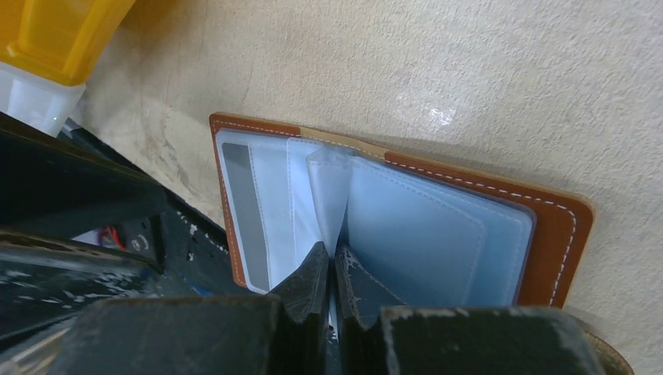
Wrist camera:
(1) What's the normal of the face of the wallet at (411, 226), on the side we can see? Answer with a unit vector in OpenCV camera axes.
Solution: x=-0.66, y=0.27, z=-0.70
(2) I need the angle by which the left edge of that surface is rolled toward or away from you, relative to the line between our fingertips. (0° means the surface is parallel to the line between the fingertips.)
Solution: 40 degrees away from me
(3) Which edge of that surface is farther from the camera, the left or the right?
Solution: the left edge
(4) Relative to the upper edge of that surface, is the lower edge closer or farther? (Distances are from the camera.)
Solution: farther
